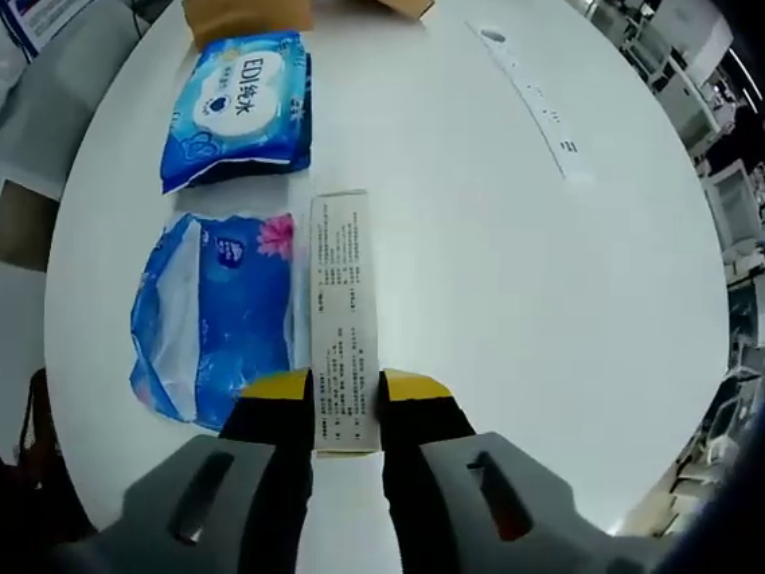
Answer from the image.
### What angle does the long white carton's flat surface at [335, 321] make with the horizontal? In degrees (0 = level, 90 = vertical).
4°

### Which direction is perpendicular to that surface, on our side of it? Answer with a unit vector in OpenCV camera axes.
[0.07, -0.24, -0.97]

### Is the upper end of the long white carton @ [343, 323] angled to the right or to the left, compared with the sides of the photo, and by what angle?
1° to the left

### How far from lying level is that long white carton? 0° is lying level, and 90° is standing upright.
4°

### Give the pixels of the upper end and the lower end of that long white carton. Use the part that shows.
[341, 190] and [346, 453]

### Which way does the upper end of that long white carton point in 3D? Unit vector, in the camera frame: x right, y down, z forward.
[-0.06, -0.97, 0.23]

